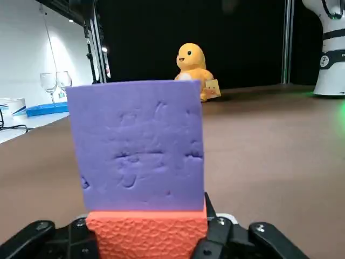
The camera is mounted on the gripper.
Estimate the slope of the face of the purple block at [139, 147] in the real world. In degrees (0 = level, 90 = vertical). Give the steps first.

Normal (right, down, forward): [-0.05, 0.23, -0.97]
Up: [-0.09, -0.96, -0.26]
Result: 88°

